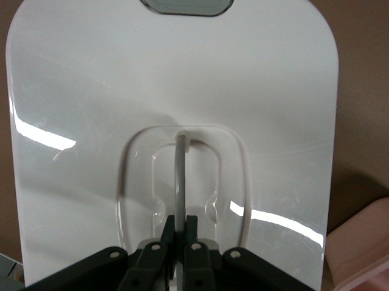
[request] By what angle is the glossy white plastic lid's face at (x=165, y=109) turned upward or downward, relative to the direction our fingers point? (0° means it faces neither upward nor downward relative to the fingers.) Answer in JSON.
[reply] {"direction": "down", "degrees": 4}
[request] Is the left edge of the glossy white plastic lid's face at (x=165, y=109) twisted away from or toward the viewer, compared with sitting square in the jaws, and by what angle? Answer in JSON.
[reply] {"direction": "toward", "degrees": 4}
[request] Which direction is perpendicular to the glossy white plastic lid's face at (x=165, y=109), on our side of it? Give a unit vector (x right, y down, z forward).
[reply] [0.06, 0.15, -0.99]
